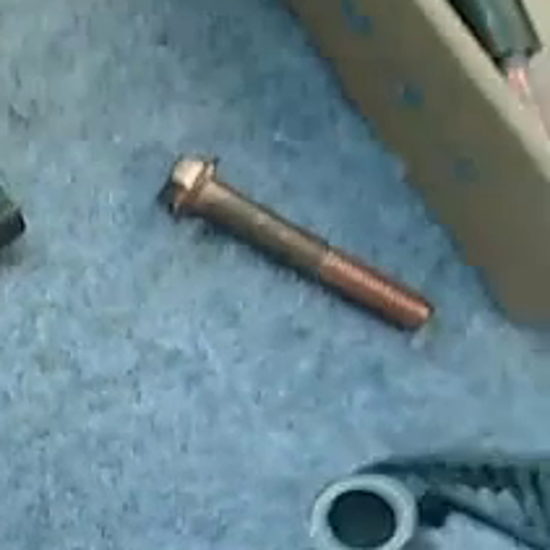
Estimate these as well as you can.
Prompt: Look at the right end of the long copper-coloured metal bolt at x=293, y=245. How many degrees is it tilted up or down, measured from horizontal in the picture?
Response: down by 29°

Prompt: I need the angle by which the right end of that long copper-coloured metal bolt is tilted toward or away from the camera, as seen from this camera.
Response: away from the camera by 2°

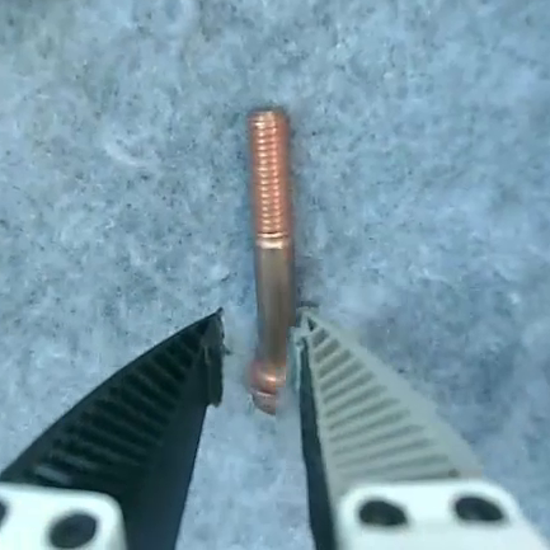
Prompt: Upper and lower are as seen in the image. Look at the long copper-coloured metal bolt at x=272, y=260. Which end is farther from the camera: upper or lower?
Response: the lower end

